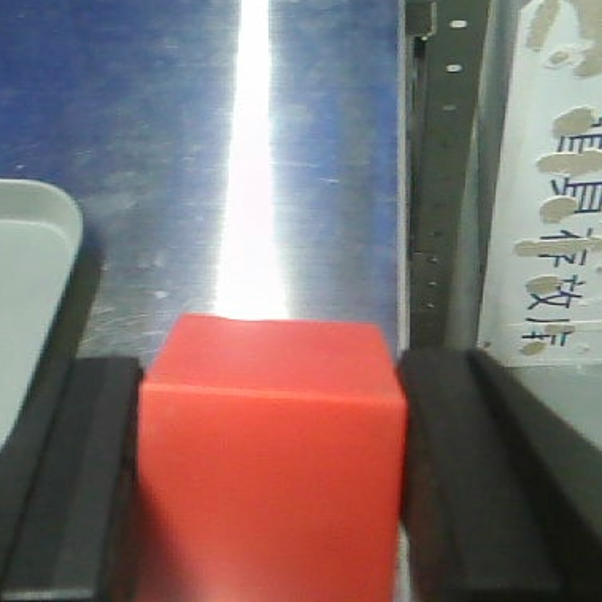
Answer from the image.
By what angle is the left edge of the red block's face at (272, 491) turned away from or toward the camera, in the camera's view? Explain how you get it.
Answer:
Normal (right, down, forward): [0.06, 0.27, -0.96]
Result: 1 degree toward
